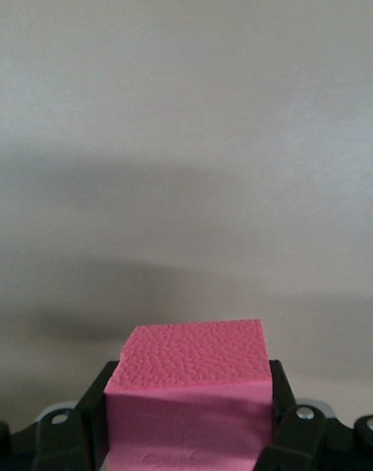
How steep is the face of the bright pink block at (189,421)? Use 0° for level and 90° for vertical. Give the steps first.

Normal (right, down, forward): (-0.07, 0.05, -1.00)
Up: (-0.13, 0.17, -0.98)
Result: 8 degrees

